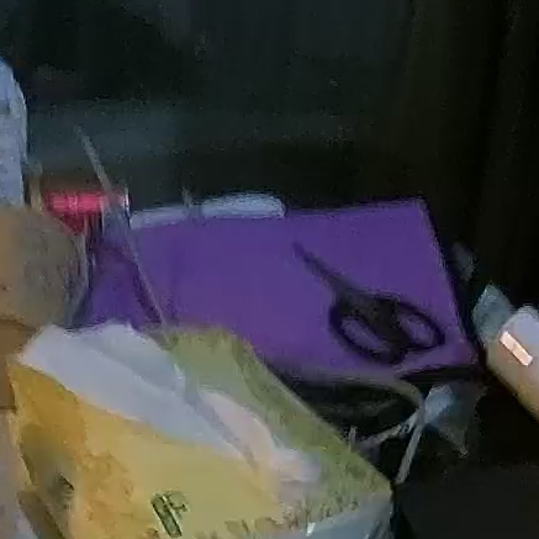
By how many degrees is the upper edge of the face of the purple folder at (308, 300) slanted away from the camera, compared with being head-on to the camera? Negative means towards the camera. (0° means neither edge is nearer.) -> 57
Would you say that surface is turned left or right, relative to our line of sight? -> right
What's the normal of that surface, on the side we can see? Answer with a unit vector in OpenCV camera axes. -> x=0.08, y=-0.85, z=-0.52
